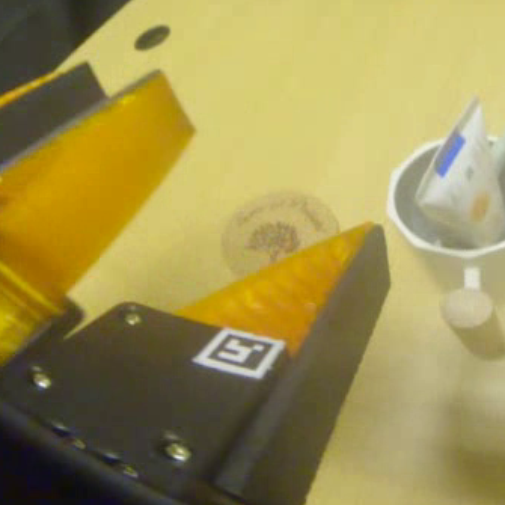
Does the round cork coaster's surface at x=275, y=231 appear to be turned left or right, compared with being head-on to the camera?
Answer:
left
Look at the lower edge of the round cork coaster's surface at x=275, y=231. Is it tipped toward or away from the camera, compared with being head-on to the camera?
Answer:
toward the camera
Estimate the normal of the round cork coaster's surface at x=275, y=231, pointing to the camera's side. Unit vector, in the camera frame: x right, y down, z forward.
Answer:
[-0.45, -0.39, -0.80]
